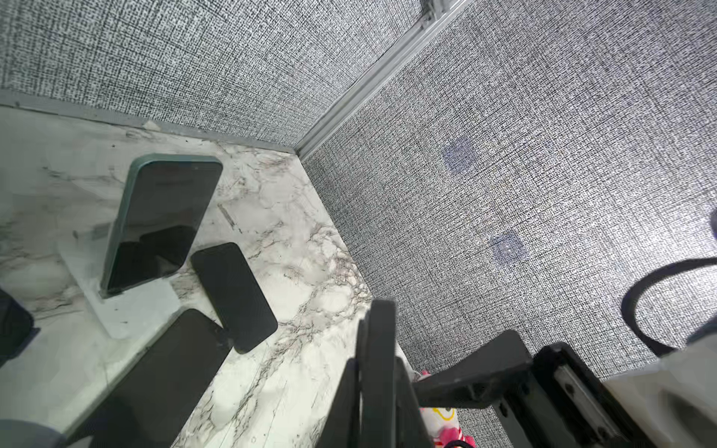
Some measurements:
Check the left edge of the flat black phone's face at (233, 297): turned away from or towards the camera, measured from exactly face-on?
Towards the camera

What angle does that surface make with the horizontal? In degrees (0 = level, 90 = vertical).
2°

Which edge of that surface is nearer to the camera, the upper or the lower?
The lower edge

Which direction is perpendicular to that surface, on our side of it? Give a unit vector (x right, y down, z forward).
(0.74, -0.48, -0.47)

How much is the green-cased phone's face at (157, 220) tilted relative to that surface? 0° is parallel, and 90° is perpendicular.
73°

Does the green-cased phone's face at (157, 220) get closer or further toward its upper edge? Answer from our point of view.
Closer

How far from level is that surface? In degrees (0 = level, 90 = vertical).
73°

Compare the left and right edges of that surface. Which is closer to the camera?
The left edge

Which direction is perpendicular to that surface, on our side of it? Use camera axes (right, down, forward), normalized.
(0.73, 0.66, -0.15)

